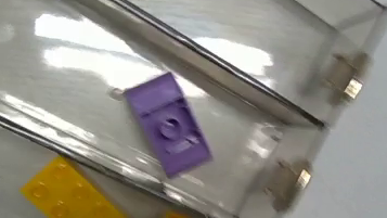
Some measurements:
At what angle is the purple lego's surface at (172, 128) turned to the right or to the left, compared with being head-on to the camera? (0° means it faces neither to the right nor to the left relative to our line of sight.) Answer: Right by 2 degrees
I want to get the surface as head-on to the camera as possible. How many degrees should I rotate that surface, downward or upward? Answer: Turn it up by 3 degrees
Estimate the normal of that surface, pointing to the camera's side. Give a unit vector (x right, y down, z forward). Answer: [0.08, 0.01, -1.00]
